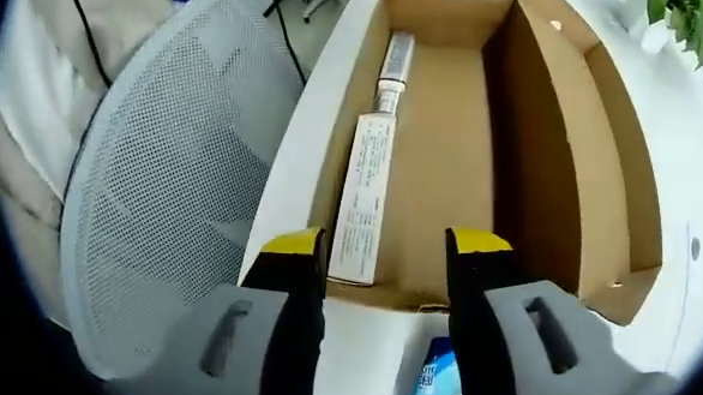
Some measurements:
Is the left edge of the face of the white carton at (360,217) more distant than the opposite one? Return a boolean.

true

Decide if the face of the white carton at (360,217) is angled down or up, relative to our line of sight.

up

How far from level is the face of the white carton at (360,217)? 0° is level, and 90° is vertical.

0 degrees

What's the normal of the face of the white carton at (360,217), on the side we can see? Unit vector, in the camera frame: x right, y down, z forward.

(-0.20, -0.29, -0.94)

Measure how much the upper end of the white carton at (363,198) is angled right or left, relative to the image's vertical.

right by 10 degrees

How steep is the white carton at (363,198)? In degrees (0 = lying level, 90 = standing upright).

0 degrees

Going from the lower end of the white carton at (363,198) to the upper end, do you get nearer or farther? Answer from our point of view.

farther

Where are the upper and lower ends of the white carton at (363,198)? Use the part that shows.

(378,112) and (349,283)

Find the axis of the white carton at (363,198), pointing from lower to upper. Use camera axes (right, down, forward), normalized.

(0.18, -0.95, 0.25)

